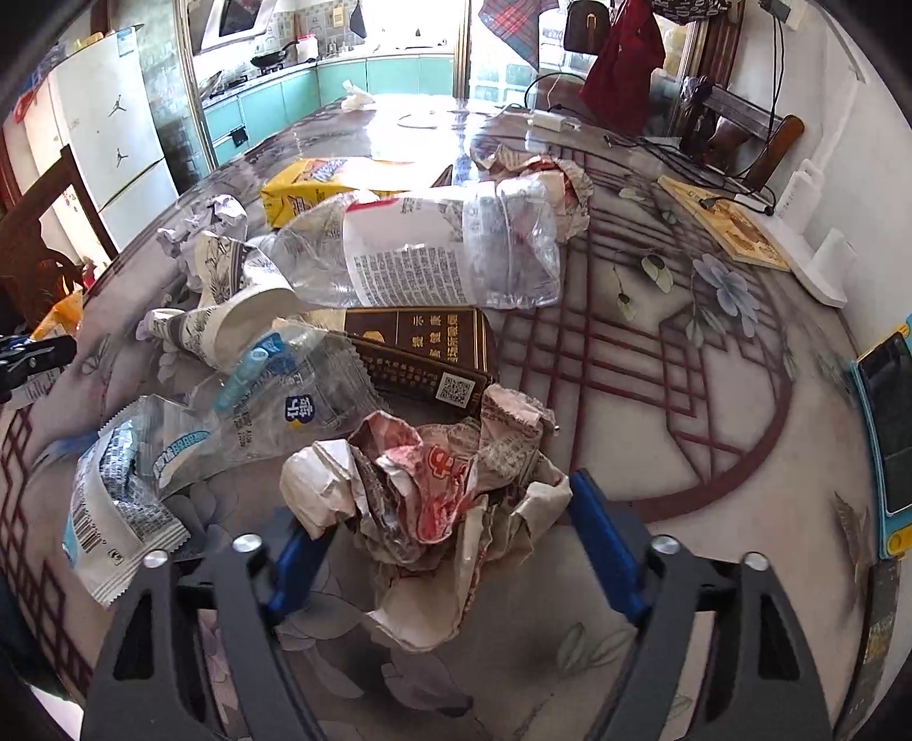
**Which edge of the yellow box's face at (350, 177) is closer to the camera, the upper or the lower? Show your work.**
Normal (right, down, forward): [0.06, -0.56, -0.83]
Result: The lower edge

